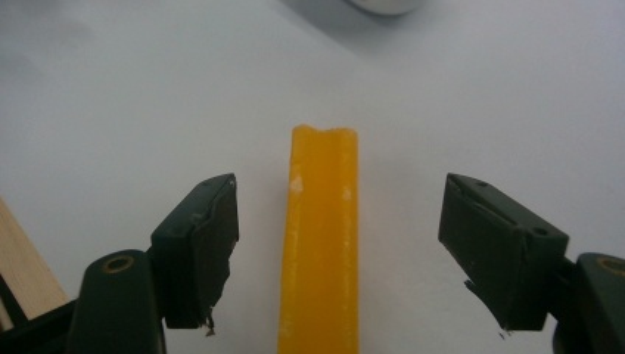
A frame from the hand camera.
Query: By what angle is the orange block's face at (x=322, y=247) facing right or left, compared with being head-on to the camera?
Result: Right by 3 deg
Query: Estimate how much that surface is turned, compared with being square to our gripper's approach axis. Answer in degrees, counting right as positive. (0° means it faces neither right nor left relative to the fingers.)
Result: 1
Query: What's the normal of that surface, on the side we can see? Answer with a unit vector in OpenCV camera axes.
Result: [0.02, -0.34, -0.94]
